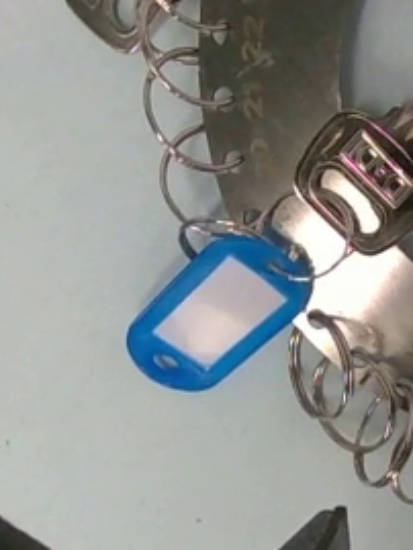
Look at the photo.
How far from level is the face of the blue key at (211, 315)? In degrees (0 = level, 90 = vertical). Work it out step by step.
Normal (right, down, forward): [-0.34, 0.29, -0.89]
Up: [-0.38, 0.18, -0.91]
Result: 7 deg

